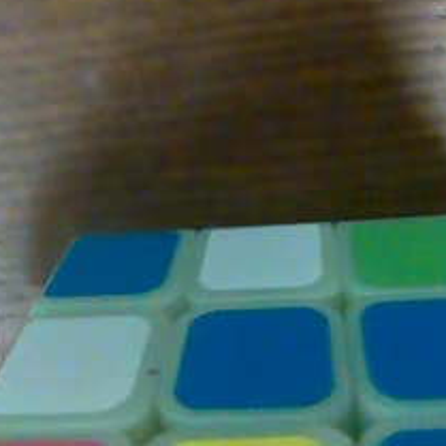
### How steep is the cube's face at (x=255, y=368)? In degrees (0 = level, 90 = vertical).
86°

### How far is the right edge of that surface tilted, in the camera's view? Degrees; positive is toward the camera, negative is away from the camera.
3

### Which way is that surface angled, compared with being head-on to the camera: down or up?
Up

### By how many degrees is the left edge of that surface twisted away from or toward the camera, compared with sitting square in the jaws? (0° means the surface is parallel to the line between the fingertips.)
4° away

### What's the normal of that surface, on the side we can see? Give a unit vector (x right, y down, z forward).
[-0.06, -0.84, -0.54]

